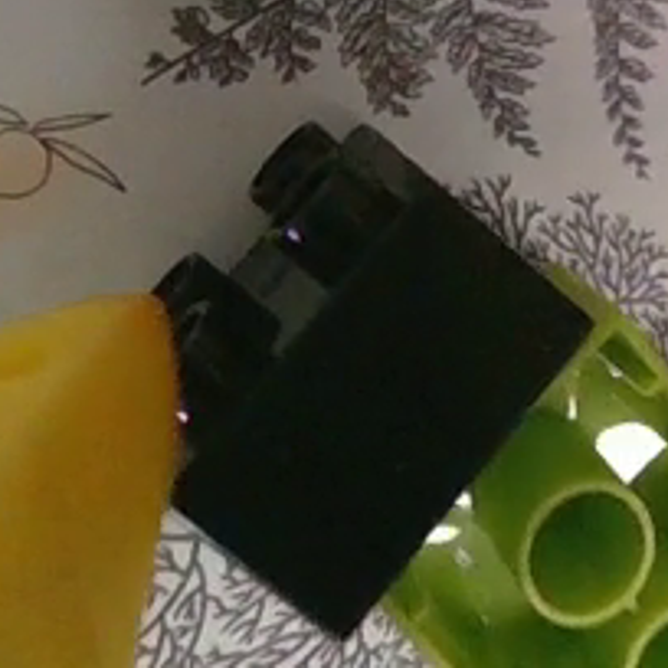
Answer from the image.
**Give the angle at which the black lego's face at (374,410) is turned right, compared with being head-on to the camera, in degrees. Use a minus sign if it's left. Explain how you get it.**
Normal (right, down, forward): [0.09, 0.28, -0.96]
Result: 8

